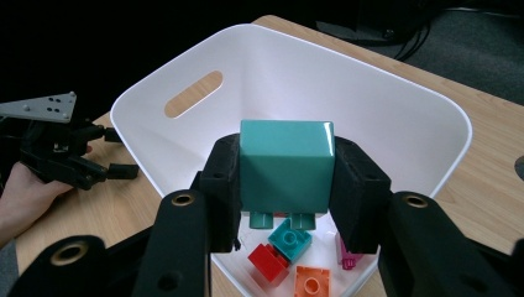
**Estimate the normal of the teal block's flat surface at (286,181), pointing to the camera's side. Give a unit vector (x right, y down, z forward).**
x=-0.06, y=0.33, z=-0.94

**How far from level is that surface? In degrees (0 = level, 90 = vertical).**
58°

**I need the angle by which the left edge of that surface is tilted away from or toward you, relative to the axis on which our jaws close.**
4° away

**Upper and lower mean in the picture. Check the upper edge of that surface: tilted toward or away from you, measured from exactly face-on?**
toward

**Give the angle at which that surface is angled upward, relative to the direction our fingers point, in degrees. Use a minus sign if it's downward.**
-2

